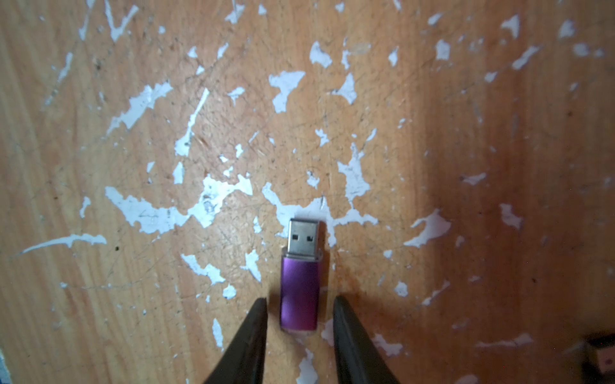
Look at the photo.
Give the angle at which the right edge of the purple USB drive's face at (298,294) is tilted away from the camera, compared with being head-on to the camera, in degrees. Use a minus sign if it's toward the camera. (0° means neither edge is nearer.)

-7

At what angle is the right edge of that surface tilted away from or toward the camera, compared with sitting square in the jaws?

Toward by 4 deg.

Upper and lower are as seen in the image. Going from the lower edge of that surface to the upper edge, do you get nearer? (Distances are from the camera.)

Yes.

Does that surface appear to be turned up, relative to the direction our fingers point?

Yes.

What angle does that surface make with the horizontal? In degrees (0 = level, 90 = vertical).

1 deg.

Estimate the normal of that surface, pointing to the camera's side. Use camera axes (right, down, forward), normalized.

[-0.06, 0.20, -0.98]

